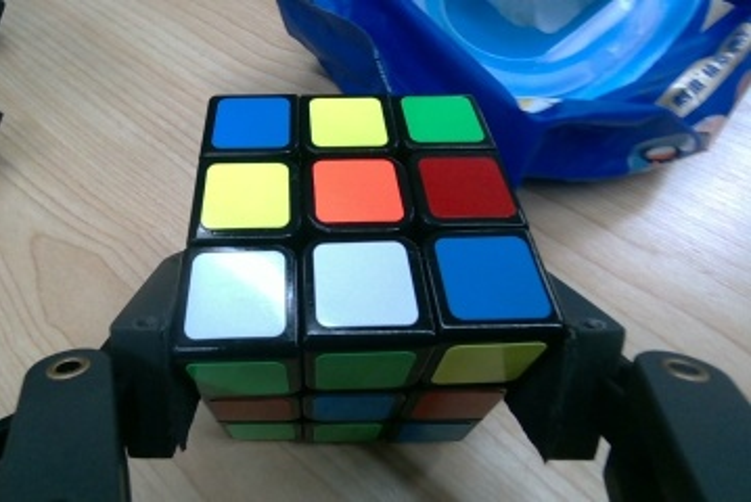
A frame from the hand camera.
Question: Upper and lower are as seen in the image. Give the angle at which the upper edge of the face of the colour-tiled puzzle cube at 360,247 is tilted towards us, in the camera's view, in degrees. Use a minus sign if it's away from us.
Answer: -34

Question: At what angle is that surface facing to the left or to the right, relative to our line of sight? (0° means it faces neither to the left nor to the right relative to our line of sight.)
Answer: Right by 5°

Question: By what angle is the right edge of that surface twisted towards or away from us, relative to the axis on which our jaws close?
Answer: Towards by 2°

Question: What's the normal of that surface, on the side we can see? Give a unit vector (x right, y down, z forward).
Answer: [0.10, -0.55, -0.83]

